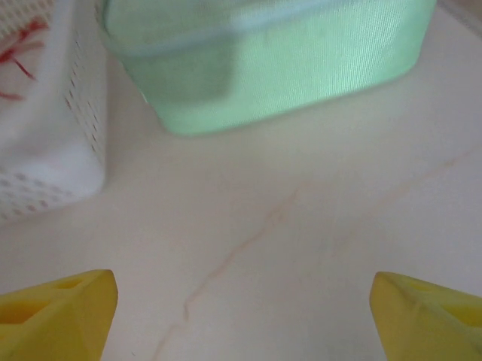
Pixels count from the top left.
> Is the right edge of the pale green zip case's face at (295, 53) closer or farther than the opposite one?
farther
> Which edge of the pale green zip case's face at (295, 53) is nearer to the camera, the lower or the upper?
the upper edge
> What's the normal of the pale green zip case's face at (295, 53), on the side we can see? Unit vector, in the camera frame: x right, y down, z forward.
(0.19, 0.84, -0.51)
